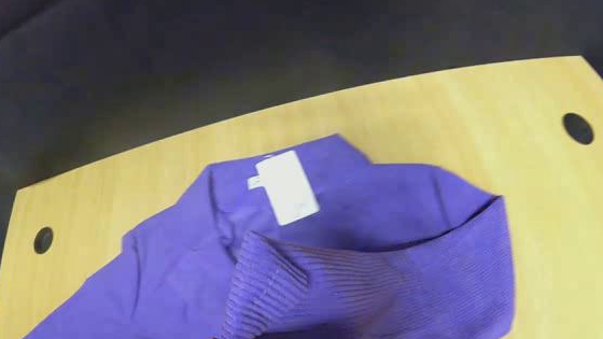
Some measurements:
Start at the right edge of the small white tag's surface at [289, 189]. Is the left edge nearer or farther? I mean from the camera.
Farther.

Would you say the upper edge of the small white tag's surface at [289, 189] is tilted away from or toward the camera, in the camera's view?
Away from the camera.

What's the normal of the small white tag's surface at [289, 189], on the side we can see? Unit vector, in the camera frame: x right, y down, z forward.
(-0.19, -0.41, -0.89)

